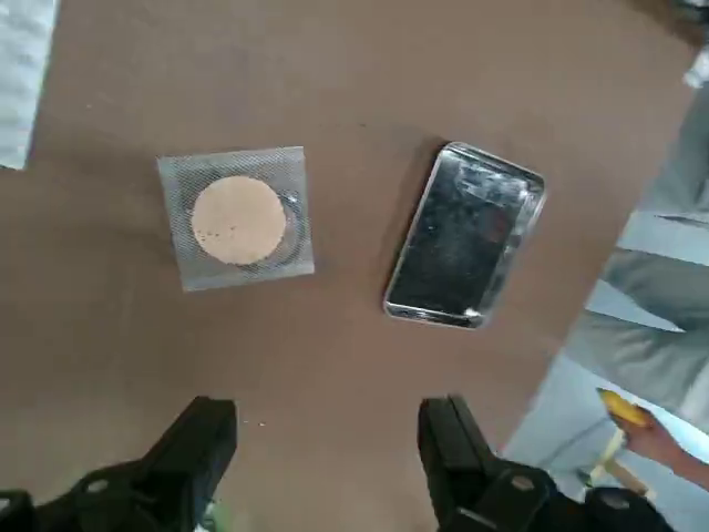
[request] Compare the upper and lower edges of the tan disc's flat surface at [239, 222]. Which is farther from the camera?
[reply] the lower edge
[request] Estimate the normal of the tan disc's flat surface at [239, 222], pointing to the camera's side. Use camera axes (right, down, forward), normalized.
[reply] [0.29, 0.35, -0.89]
